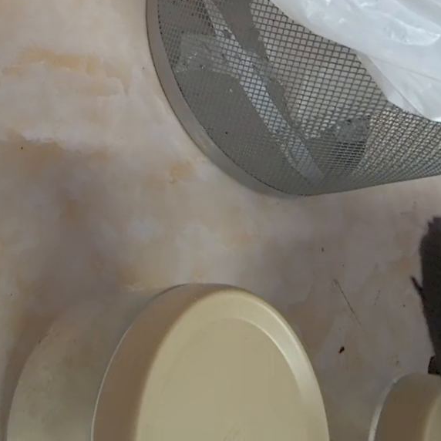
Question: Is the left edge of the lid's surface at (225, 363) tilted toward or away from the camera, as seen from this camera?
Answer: toward the camera

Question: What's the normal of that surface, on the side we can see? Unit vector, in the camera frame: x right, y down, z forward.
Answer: [0.64, -0.11, -0.76]

